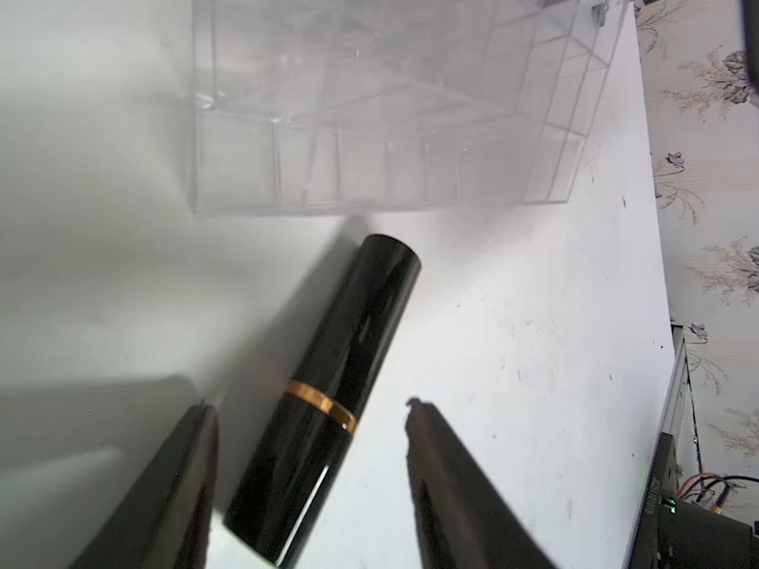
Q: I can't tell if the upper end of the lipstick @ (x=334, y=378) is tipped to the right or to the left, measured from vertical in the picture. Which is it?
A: to the right
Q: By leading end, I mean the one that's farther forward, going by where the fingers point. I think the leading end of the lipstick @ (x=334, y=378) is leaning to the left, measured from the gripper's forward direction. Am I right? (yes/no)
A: no
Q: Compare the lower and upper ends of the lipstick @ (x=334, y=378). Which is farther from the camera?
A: the upper end
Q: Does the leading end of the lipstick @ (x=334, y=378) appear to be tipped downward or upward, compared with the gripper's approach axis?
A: upward
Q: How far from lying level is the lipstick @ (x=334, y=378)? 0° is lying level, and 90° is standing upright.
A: 2°
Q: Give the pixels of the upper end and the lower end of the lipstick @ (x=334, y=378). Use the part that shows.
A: (x=396, y=239) and (x=256, y=552)
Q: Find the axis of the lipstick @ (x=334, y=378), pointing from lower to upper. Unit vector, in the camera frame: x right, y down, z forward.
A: [0.41, -0.84, 0.35]
